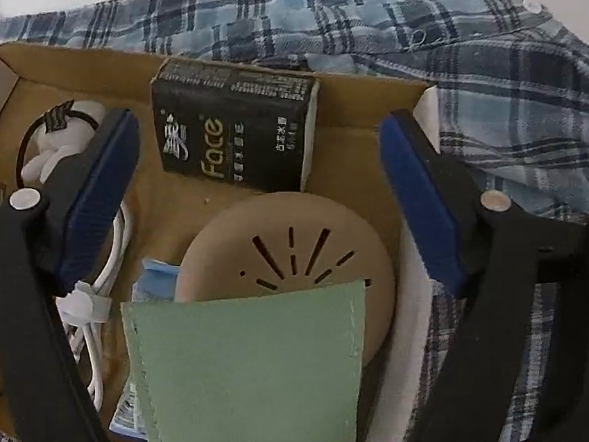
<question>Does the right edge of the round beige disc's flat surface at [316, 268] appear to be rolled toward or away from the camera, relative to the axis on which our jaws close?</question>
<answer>away</answer>
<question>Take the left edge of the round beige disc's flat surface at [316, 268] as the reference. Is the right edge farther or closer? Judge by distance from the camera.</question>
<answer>farther</answer>
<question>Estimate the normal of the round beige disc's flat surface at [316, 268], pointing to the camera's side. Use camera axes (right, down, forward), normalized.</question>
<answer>[0.30, -0.21, -0.93]</answer>
